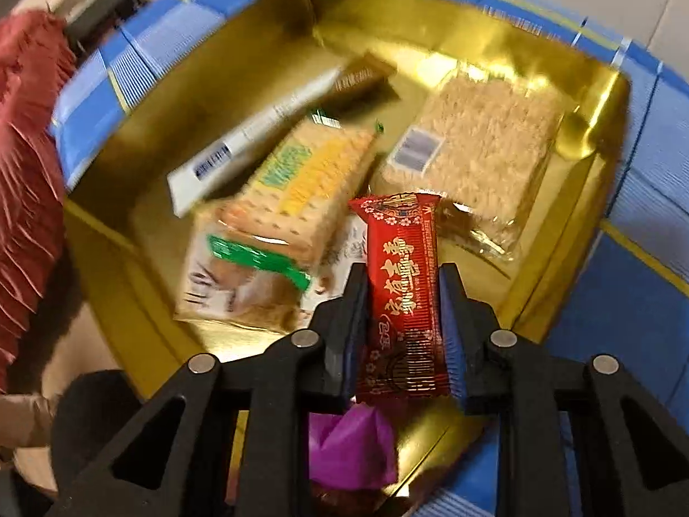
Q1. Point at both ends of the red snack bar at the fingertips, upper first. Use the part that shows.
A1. (404, 193) and (400, 401)

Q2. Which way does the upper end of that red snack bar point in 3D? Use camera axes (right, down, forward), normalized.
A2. x=0.09, y=-0.95, z=0.31

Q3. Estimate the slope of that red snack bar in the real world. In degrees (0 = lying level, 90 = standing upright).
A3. 2°

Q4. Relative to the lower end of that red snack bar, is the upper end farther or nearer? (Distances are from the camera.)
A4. Farther

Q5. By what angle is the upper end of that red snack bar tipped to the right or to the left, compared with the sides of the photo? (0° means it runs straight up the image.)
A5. To the right by 1°

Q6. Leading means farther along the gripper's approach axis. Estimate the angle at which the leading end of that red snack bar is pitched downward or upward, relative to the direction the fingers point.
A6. Upward by 44°

